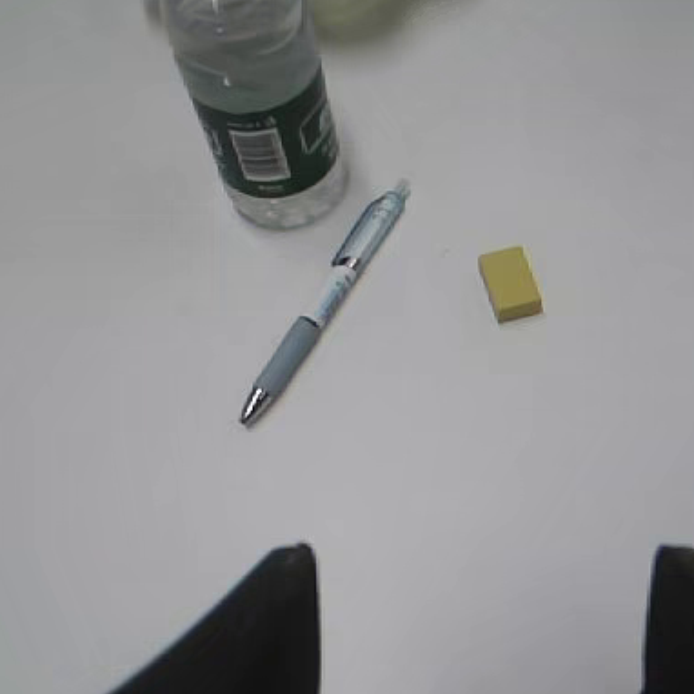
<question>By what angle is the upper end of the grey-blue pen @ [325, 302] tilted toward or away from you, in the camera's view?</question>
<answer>away from me by 30°</answer>
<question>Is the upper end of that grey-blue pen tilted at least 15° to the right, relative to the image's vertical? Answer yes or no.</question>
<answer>yes</answer>
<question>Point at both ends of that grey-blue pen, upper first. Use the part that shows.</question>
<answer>[404, 179] and [245, 425]</answer>
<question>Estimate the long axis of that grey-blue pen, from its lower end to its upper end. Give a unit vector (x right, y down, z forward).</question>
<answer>x=0.46, y=-0.76, z=0.47</answer>
